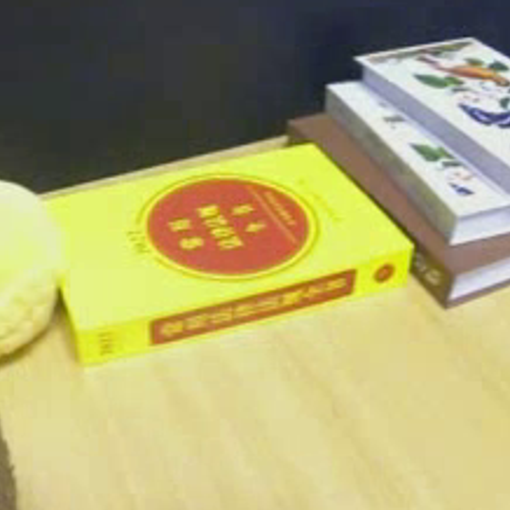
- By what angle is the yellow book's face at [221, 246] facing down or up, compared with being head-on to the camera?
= Up by 50 degrees
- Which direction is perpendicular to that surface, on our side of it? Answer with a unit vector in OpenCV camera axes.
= x=0.05, y=-0.75, z=-0.65
